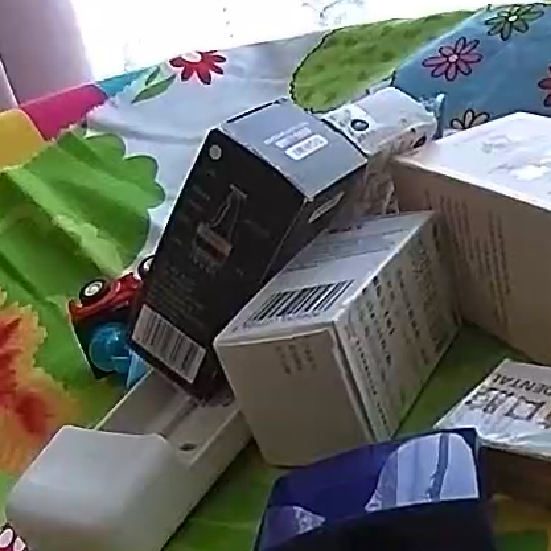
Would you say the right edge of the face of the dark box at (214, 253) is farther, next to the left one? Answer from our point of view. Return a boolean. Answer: false
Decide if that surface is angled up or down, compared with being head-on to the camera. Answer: down
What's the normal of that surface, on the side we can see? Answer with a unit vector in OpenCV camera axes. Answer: [-0.44, 0.38, -0.81]
